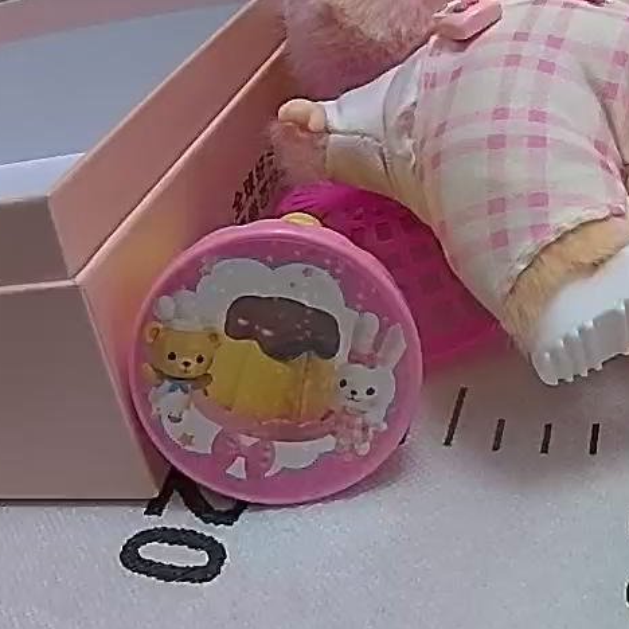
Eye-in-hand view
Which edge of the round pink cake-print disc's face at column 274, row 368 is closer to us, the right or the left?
Right.

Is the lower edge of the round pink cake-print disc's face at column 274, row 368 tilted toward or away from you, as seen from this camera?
Away.

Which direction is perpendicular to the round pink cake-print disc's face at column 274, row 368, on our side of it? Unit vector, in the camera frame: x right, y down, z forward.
[-0.12, 0.30, -0.95]

